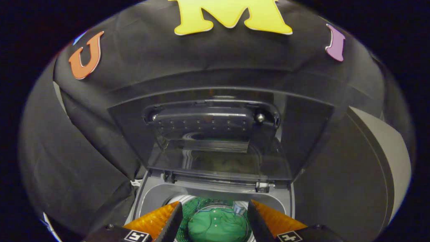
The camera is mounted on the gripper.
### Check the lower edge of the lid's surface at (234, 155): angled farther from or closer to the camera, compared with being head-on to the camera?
Farther

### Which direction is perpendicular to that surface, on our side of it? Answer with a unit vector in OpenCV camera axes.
x=-0.15, y=0.51, z=-0.84

